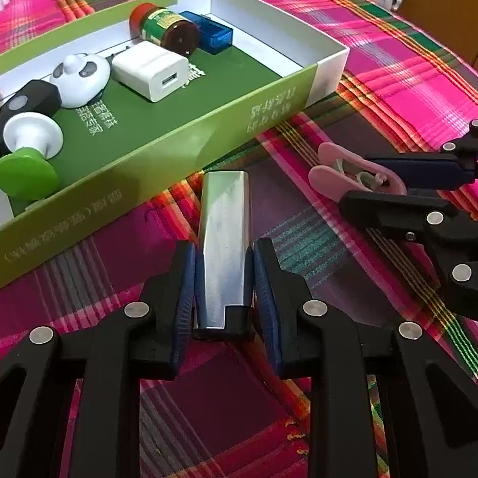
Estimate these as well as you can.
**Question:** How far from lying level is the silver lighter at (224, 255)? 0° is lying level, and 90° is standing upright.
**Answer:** 3 degrees

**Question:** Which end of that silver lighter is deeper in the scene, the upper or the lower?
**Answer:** upper

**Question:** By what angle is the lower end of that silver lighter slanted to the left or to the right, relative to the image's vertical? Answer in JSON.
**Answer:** {"direction": "left", "degrees": 2}

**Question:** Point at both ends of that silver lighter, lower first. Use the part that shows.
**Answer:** (220, 340) and (227, 170)

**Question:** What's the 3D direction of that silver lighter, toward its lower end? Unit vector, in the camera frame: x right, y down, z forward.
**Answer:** x=-0.01, y=0.88, z=-0.48

